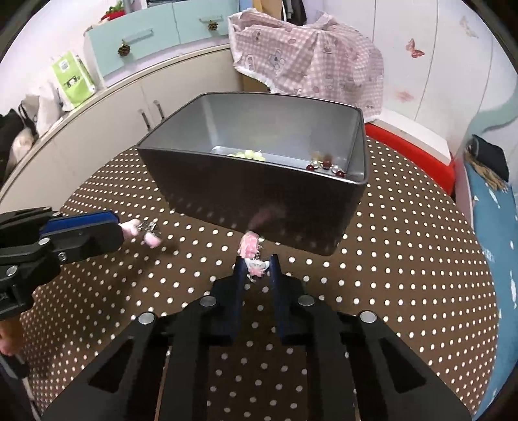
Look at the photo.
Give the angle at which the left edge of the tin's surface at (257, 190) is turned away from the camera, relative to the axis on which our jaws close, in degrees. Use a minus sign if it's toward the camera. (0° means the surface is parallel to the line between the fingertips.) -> 21
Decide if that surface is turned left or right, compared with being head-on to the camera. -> Left
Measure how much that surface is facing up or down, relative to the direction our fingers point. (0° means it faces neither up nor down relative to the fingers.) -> 41° down
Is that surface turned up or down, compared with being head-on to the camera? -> Down
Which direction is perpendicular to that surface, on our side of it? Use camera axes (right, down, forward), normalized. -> x=-0.35, y=0.75, z=-0.56
